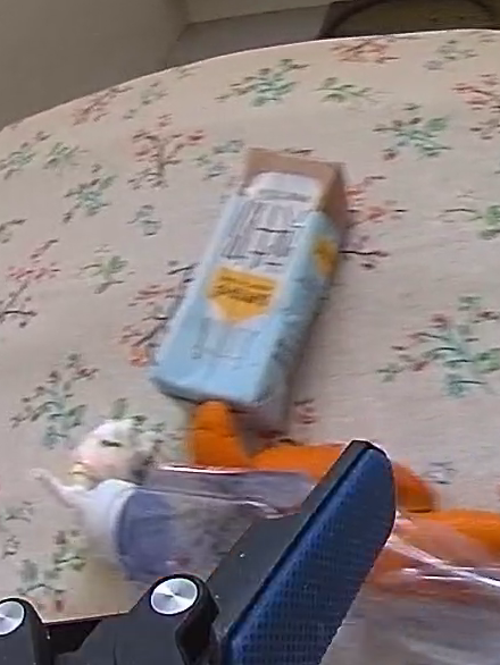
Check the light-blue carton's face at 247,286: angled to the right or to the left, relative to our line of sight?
to the left
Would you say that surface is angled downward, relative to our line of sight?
no
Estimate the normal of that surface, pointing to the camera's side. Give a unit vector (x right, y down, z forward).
x=-0.25, y=-0.45, z=-0.86
